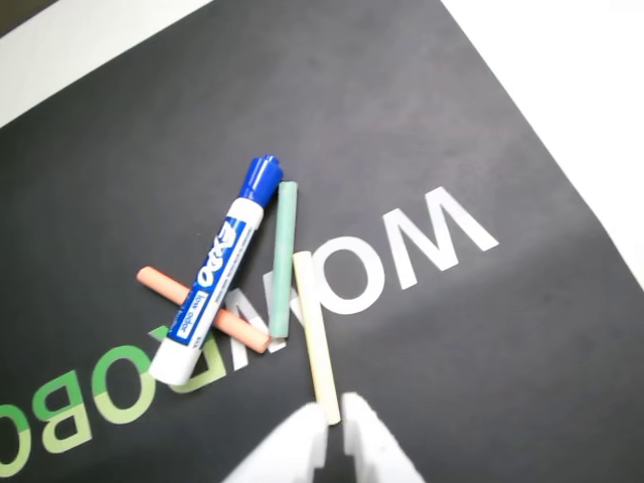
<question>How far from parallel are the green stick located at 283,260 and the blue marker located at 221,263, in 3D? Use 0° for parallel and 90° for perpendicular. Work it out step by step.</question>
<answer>Ends: upper 289,181; lower 277,342
Axis, lower to upper (right, down, forward): x=0.06, y=-0.98, z=0.17
Other ends: upper 272,156; lower 163,383
Other axis, lower to upper: x=0.37, y=-0.90, z=0.24
Result: 19°</answer>
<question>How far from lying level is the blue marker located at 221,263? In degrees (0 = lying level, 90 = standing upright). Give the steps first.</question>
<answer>Ends: lower 163,383; upper 272,156
Axis, upper to lower (right, down, forward): x=-0.37, y=0.90, z=-0.24
Up: x=-0.16, y=-0.18, z=-0.97
Result: 8°</answer>
